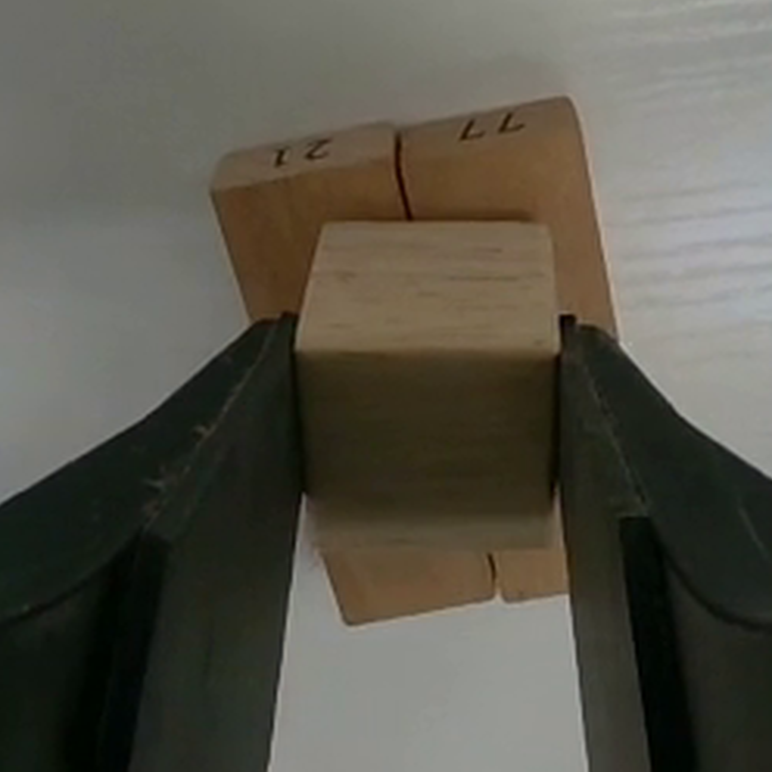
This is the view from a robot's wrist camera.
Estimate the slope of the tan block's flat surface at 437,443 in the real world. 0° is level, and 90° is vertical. 4 degrees
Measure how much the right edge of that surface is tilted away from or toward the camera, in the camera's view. toward the camera by 4 degrees
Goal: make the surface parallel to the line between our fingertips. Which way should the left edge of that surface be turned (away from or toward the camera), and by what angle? turn it toward the camera by 2 degrees
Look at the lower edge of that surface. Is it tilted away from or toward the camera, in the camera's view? away from the camera
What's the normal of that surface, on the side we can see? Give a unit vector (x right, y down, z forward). [-0.10, 0.53, -0.84]
